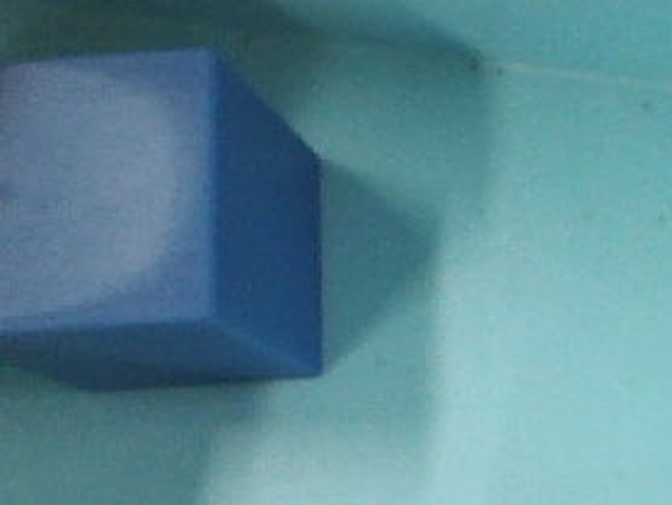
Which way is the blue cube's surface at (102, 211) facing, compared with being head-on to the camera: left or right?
Left.
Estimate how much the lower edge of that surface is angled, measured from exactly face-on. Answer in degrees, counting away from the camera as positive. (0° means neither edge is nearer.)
-23
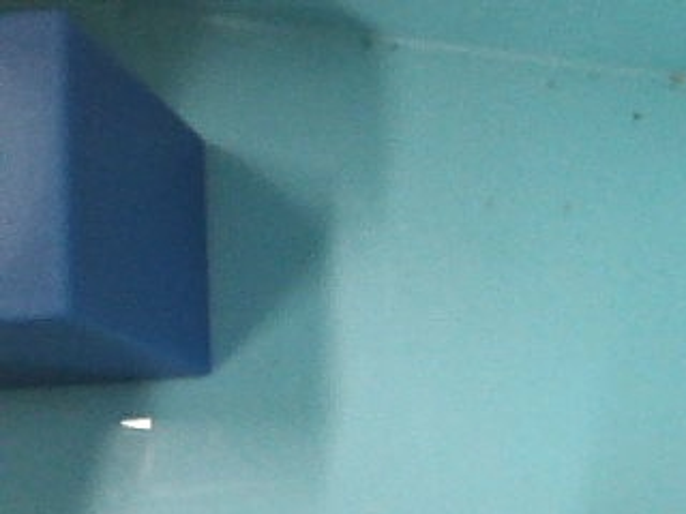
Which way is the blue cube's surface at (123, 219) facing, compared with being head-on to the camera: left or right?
Right.
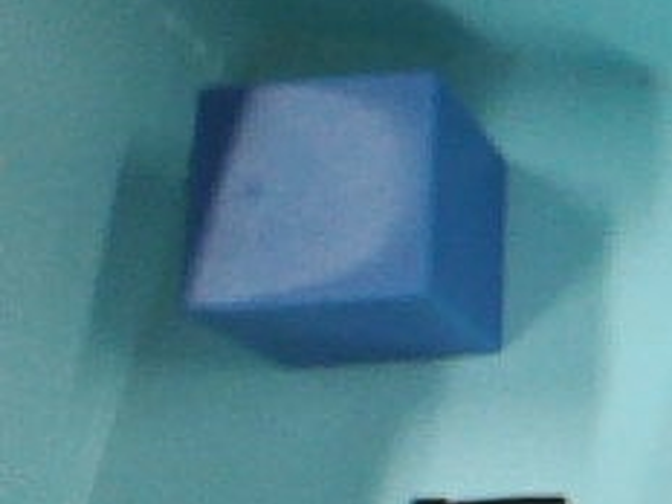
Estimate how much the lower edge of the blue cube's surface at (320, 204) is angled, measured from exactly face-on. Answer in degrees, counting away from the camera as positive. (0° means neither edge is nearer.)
-24
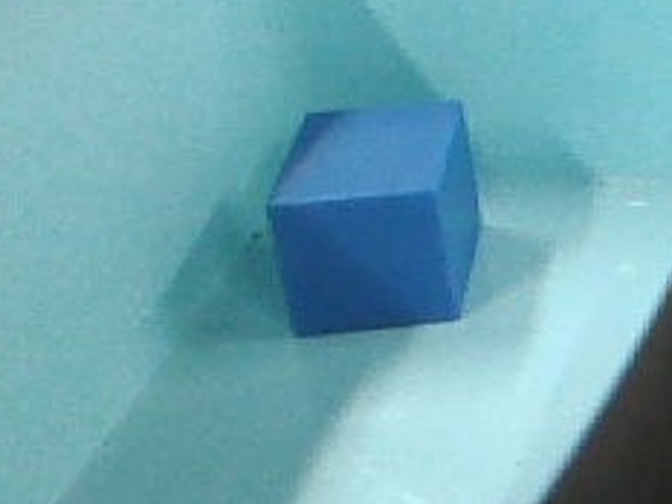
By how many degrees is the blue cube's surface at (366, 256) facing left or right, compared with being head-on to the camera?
9° left.
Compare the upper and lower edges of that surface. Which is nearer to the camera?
Upper.
